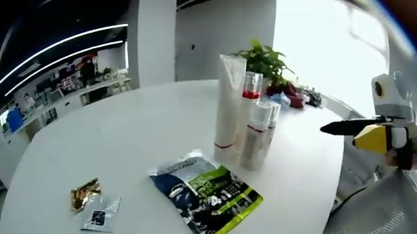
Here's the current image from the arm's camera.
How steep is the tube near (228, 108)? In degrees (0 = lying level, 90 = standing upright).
87 deg.
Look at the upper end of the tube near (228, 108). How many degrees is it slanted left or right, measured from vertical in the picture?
Right by 4 deg.
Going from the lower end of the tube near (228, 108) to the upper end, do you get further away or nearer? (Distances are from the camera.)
Nearer.
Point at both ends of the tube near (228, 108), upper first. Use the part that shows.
(230, 56) and (223, 162)
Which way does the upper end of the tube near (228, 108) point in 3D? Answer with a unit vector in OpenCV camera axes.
(0.01, -0.94, -0.35)
